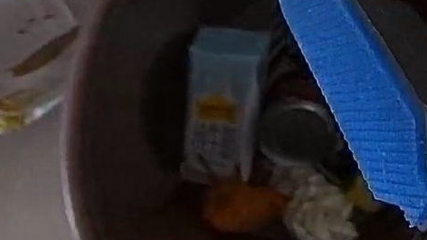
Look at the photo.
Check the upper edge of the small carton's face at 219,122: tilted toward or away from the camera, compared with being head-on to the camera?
Toward.
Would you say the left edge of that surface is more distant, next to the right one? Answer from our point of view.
Yes.
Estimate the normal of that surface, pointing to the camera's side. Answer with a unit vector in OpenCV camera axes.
(-0.21, 0.59, -0.78)
